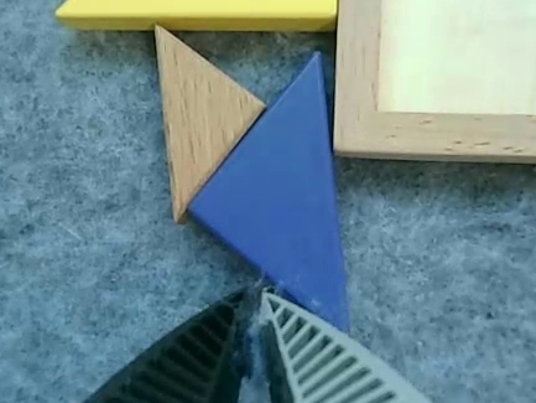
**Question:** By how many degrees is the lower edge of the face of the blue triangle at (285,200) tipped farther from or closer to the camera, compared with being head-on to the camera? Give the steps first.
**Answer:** Normal (right, down, forward): (-0.10, -0.12, -0.99)
Result: closer by 7 degrees

